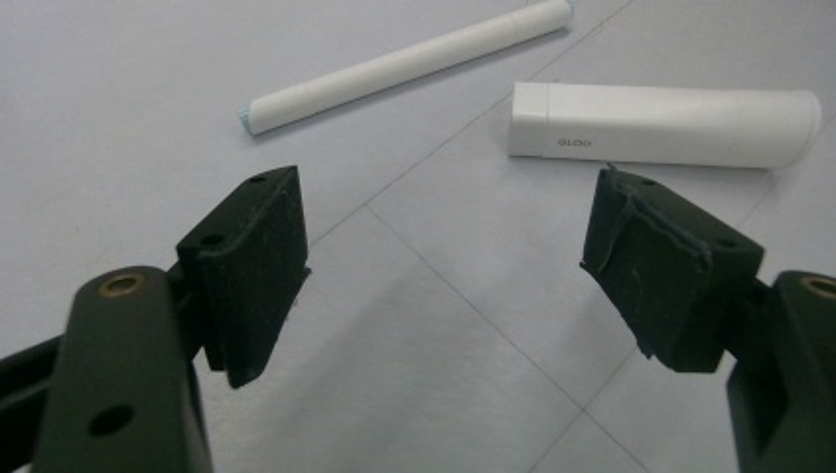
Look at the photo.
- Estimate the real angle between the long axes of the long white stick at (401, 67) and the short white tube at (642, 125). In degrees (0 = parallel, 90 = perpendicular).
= 31°
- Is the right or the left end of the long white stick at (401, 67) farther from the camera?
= right
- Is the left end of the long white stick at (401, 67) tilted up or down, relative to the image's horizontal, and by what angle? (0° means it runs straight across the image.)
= 18° down
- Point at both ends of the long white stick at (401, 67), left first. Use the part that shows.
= (241, 120) and (572, 12)
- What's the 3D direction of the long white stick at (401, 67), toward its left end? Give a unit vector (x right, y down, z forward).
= x=-0.93, y=0.35, z=-0.11
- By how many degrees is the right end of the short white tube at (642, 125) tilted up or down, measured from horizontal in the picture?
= 2° down
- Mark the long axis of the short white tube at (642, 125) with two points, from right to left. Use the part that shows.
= (818, 131) and (509, 119)
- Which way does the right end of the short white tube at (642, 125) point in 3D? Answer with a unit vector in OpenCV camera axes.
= x=0.98, y=0.09, z=-0.19
